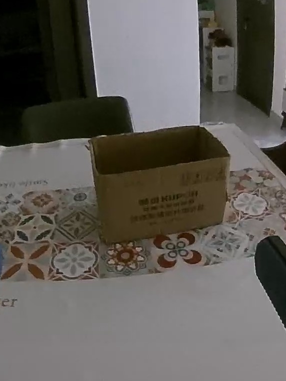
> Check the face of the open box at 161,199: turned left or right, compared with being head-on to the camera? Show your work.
Normal (right, down, forward): [0.19, 0.57, -0.80]
Result: Right.
